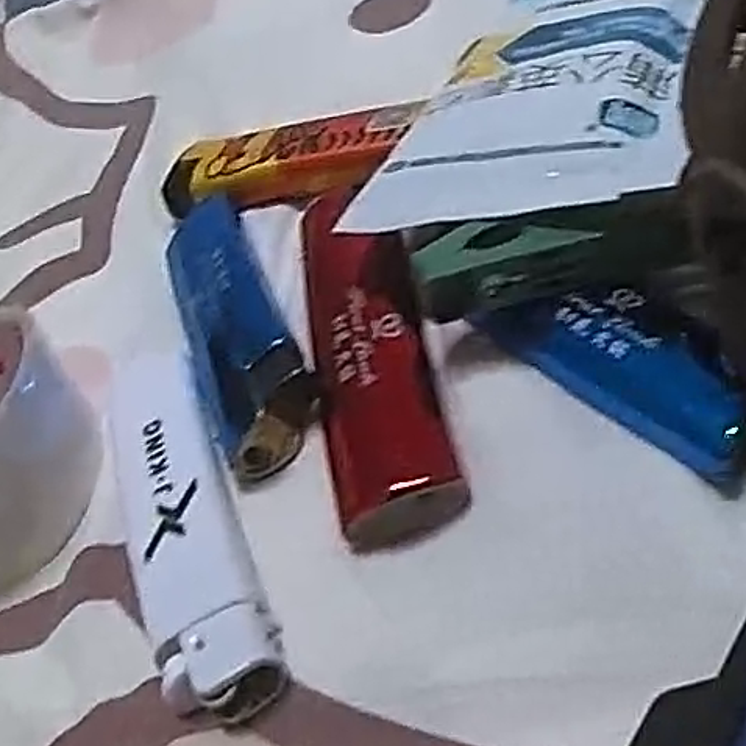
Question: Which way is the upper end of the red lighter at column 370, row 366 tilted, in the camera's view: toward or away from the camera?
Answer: Away from the camera.

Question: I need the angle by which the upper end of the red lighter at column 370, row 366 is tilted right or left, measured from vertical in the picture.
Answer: 13 deg left.

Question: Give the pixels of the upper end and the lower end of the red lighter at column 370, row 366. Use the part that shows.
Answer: column 337, row 192 and column 417, row 536

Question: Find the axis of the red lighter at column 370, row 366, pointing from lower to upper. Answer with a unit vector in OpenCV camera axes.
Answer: [-0.18, -0.70, 0.69]

